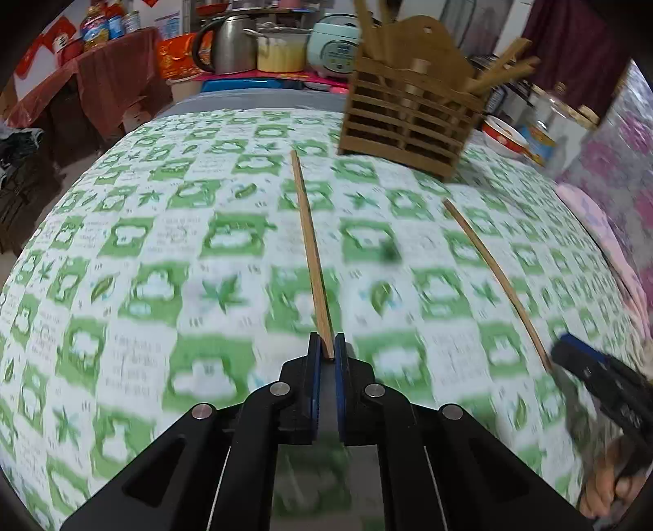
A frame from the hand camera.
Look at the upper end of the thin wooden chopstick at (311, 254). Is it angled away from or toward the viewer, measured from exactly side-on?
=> Away from the viewer.
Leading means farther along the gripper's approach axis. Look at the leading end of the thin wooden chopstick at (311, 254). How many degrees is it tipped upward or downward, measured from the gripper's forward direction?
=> Upward by 41°.
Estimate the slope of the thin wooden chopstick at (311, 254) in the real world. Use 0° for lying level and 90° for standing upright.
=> 0°.
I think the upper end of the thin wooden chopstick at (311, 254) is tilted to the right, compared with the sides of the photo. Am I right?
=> Nope.
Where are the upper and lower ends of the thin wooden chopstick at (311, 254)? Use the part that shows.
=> (294, 149) and (331, 359)
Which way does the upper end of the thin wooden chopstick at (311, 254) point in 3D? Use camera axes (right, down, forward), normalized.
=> (-0.17, -0.79, 0.59)
